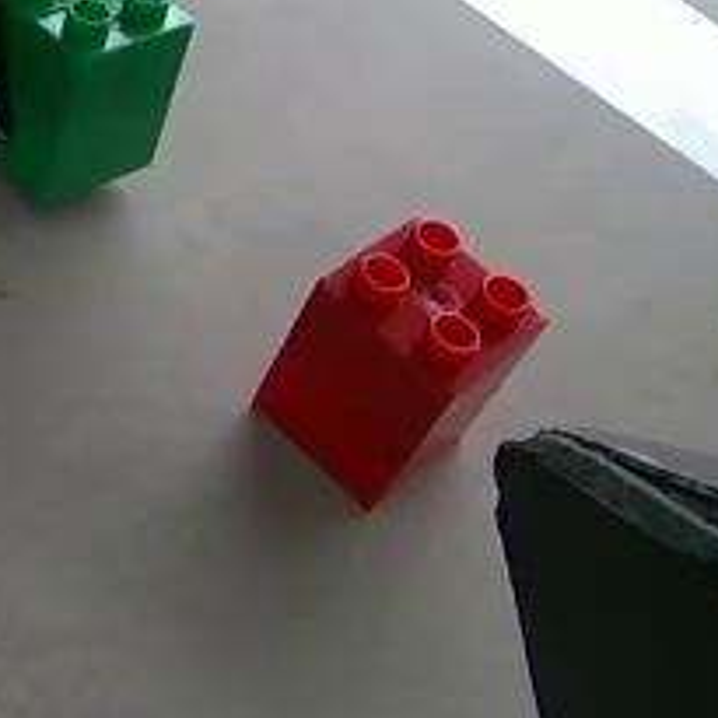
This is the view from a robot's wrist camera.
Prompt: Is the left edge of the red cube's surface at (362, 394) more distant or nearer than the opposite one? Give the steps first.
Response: Normal (right, down, forward): x=-0.57, y=0.46, z=-0.68
Result: more distant

